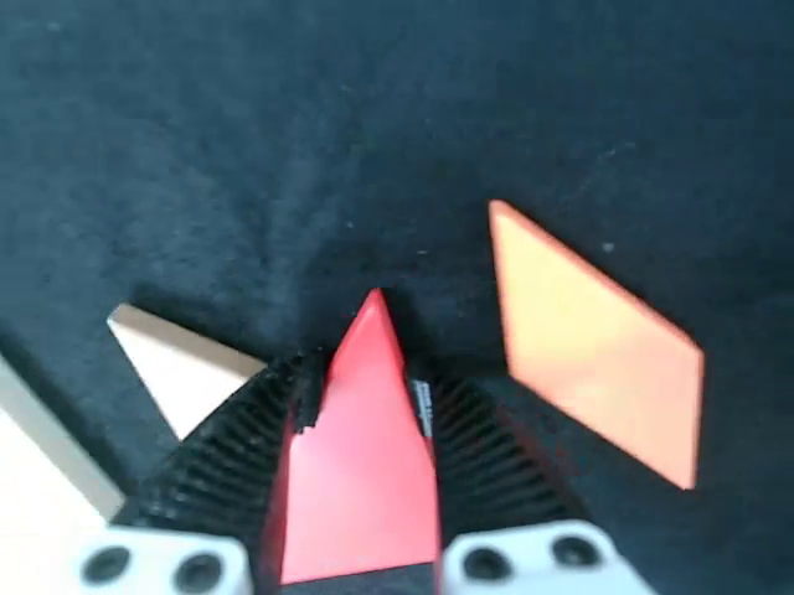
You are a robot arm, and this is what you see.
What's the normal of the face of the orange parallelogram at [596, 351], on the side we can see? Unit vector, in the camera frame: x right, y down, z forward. [-0.08, 0.46, -0.88]
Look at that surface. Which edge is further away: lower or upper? The lower edge
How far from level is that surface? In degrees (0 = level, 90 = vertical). 2 degrees
